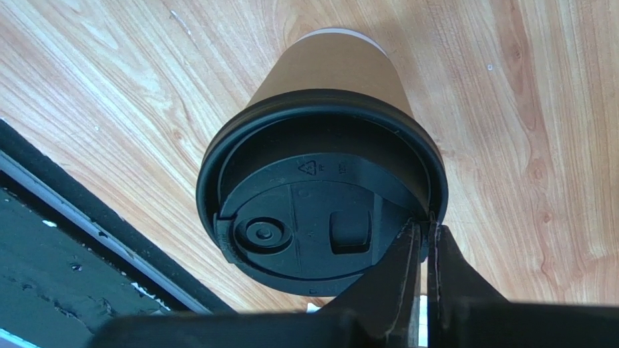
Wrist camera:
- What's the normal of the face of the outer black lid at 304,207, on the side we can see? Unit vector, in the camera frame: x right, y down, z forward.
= (-0.05, 0.60, -0.80)
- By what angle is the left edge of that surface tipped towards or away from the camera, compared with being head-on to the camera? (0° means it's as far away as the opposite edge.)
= Away by 4 degrees
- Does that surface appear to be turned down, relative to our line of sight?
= Yes
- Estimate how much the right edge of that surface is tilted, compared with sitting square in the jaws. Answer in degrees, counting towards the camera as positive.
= -9
